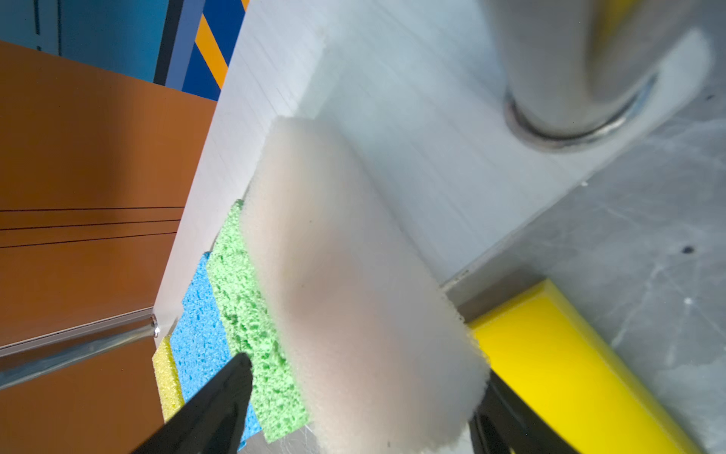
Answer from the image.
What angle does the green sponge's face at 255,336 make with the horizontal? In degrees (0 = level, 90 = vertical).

1 deg

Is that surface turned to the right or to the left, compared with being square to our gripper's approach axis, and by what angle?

To the left by 41 deg

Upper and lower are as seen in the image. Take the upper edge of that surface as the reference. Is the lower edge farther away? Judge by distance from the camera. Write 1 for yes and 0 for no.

1

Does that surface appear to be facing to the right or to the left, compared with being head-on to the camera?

To the left

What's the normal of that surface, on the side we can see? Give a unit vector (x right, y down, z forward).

x=-0.60, y=0.11, z=-0.80

